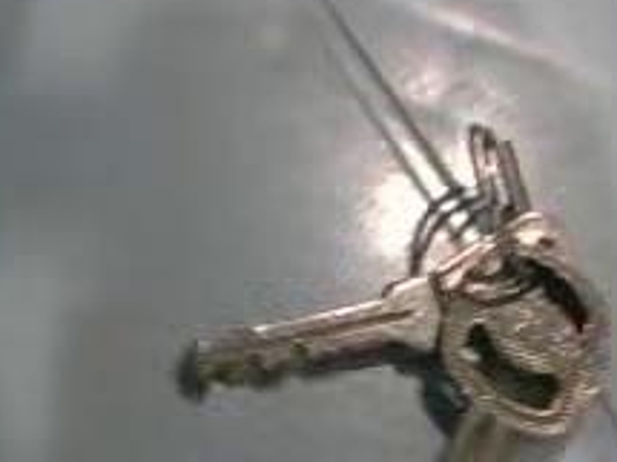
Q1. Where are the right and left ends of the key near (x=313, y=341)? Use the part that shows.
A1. (x=445, y=309) and (x=182, y=373)

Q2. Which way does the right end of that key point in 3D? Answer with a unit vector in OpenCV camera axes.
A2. x=0.94, y=-0.21, z=0.27

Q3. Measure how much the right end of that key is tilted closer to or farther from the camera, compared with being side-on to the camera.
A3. 15° farther from the camera.

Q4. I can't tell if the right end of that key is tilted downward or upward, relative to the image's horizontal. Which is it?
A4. Upward.

